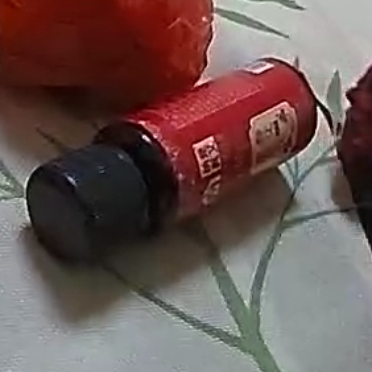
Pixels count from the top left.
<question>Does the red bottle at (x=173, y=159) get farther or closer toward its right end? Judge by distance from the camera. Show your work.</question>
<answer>Ends: right (x=308, y=83); left (x=35, y=231)
Axis, left to right (right, down, forward): (0.71, -0.38, 0.60)
Result: farther</answer>
